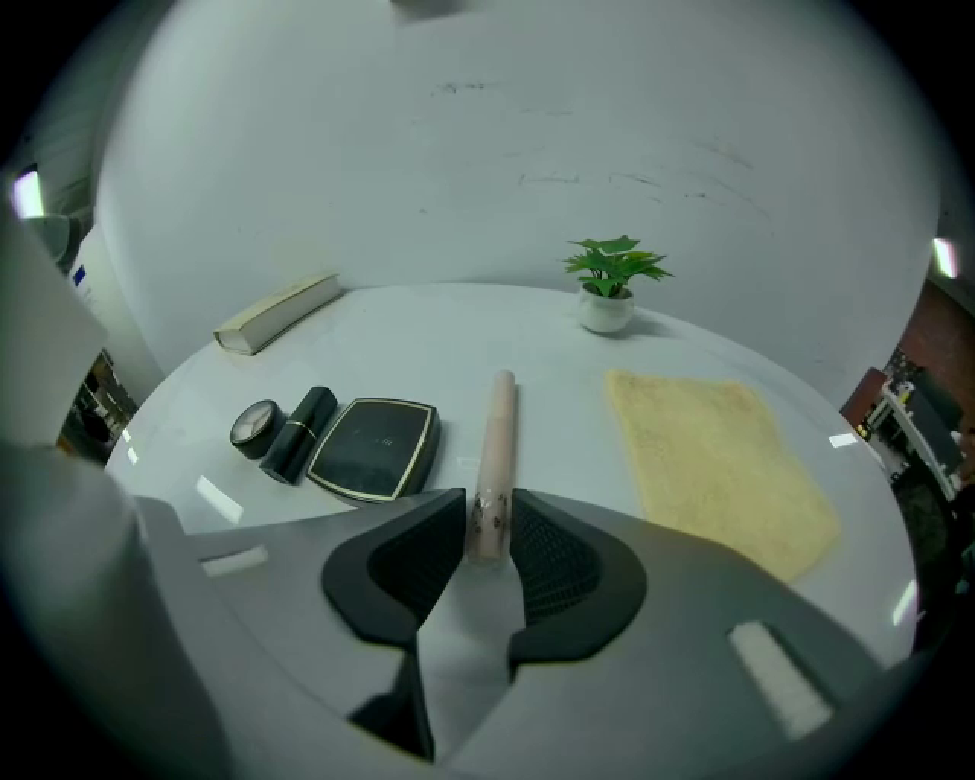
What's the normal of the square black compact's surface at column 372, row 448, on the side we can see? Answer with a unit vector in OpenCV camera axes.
x=-0.06, y=-0.72, z=-0.69
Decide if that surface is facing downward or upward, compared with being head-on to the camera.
upward
